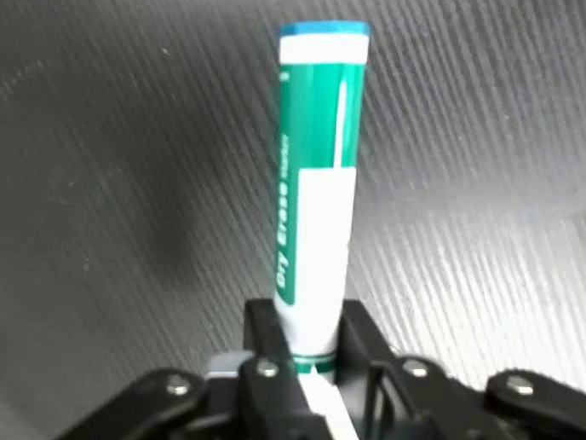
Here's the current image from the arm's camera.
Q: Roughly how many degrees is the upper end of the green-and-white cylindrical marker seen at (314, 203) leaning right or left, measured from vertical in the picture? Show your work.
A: Ends: upper (326, 21); lower (303, 373)
Result: Right by 4°
